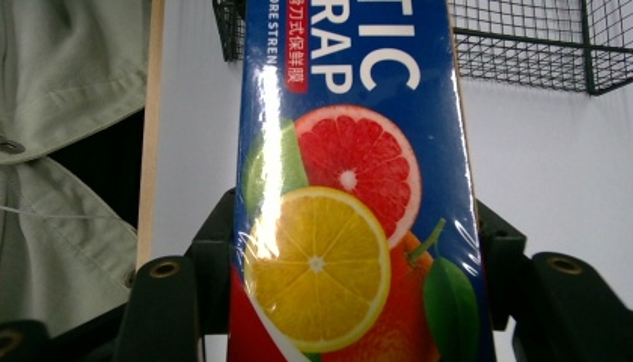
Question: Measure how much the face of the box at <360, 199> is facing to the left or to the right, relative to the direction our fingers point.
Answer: 0 deg

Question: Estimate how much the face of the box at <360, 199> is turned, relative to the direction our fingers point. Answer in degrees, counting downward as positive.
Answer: -32

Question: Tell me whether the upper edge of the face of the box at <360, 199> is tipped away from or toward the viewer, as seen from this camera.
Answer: away from the viewer

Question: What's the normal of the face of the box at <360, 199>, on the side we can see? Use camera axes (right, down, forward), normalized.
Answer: (0.01, -0.24, -0.97)

